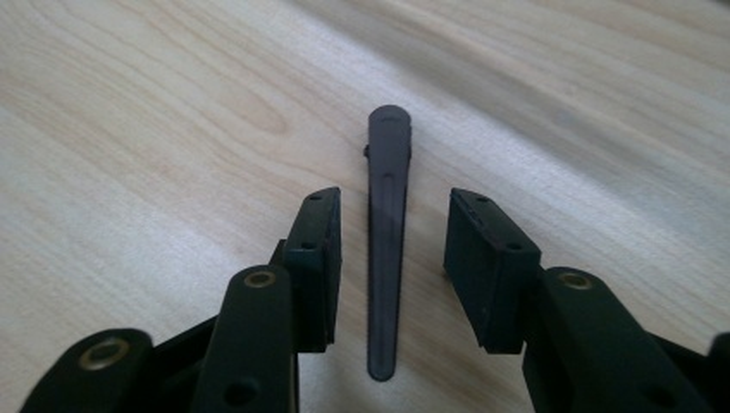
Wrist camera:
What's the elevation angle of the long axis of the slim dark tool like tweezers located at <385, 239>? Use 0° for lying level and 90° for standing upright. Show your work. Ends: lower <381, 381>; upper <390, 105>
Axis, upper to lower (right, down, forward): [-0.04, 1.00, -0.06]
Up: [-0.07, -0.14, -0.99]
Result: 5°.
